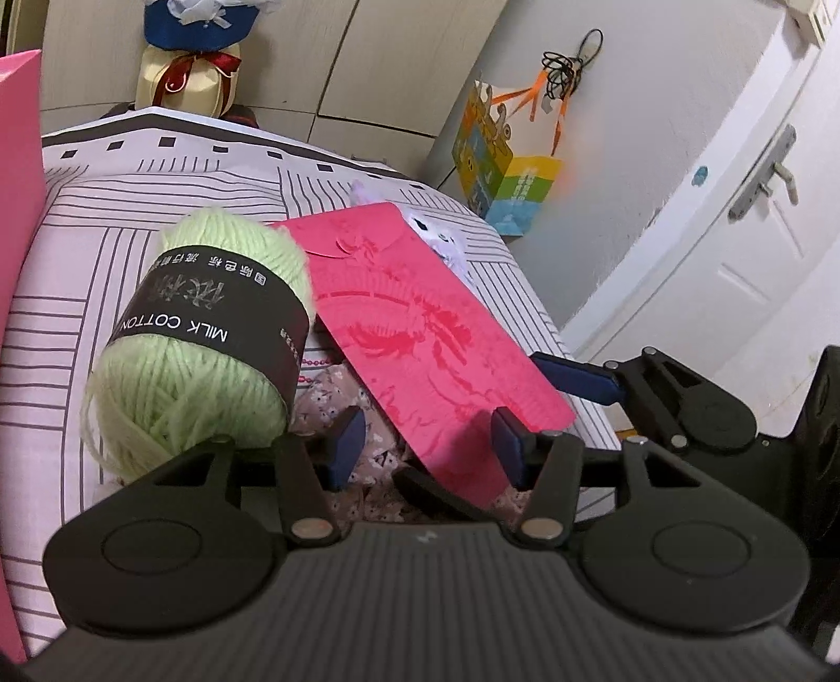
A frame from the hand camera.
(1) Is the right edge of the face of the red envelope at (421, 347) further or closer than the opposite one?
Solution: Further
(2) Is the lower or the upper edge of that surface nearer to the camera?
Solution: Lower
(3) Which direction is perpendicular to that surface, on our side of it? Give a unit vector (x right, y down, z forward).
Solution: [0.36, -0.54, -0.76]
